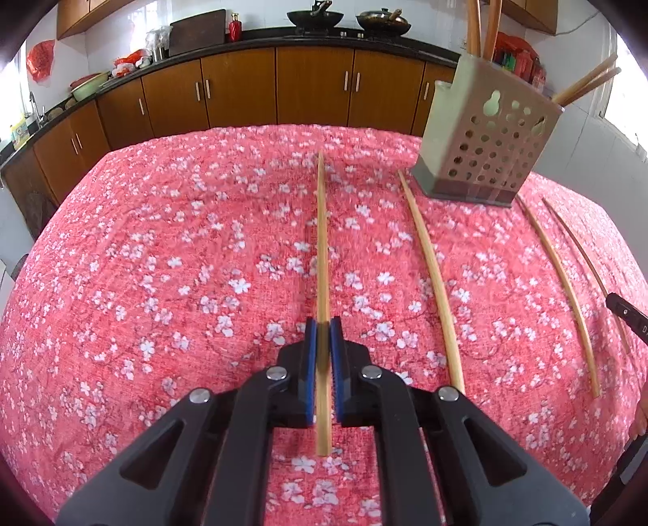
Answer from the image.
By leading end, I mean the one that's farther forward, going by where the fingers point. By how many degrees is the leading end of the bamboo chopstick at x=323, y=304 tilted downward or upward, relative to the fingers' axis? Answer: Up by 36°.
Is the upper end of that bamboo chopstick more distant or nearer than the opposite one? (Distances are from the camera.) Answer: More distant.
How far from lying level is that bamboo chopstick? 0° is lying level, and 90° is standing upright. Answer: 1°.
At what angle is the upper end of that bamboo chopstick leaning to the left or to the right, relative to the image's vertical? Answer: Left by 1°.
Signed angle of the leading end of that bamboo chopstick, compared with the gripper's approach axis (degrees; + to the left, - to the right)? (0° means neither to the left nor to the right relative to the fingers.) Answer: 1
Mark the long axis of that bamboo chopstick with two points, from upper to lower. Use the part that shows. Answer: x=320, y=151 and x=325, y=456
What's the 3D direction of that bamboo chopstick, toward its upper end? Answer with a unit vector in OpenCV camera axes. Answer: [-0.02, -0.78, 0.63]
